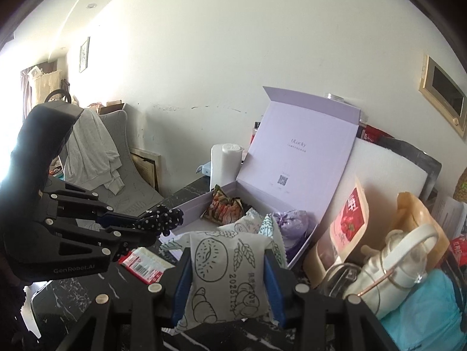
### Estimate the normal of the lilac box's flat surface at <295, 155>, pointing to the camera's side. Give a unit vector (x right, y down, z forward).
(-0.55, -0.16, -0.82)

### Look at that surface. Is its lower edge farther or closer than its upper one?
closer

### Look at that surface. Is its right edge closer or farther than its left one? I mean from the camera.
closer

